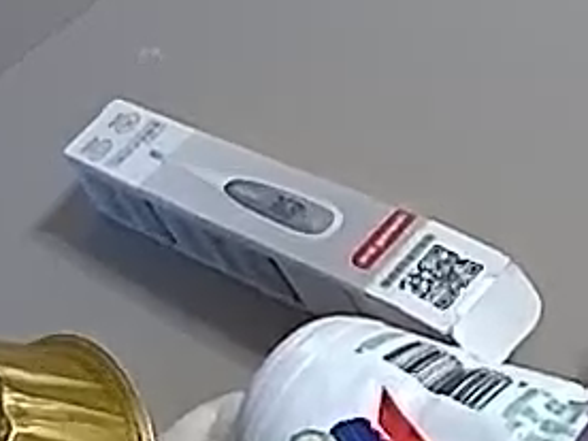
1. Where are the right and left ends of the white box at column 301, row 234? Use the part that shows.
column 537, row 321 and column 70, row 142
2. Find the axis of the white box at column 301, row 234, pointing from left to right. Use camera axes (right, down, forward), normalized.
[0.66, 0.24, -0.71]
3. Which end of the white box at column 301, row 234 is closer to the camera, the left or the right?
the right end
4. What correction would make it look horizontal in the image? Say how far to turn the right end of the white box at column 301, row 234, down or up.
turn it 21° up
